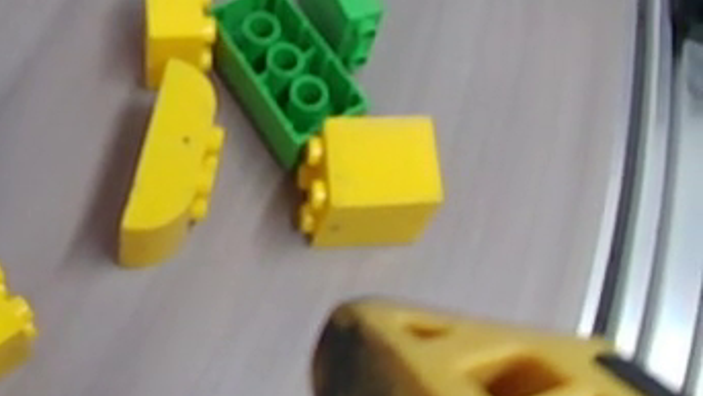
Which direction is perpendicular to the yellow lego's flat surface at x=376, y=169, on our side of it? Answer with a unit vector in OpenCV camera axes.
(0.23, -0.43, -0.87)
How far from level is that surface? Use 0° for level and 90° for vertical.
2°
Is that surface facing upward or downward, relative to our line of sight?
upward
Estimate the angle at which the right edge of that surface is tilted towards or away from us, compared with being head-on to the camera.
away from us by 16°
